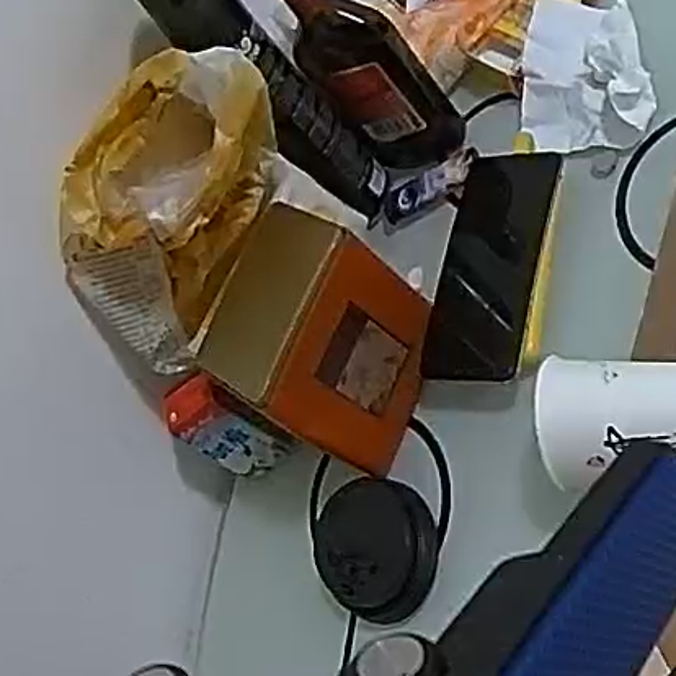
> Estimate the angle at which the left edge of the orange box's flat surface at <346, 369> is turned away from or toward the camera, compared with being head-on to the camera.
toward the camera by 42°
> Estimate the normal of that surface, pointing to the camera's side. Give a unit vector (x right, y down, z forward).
x=0.63, y=0.28, z=-0.72
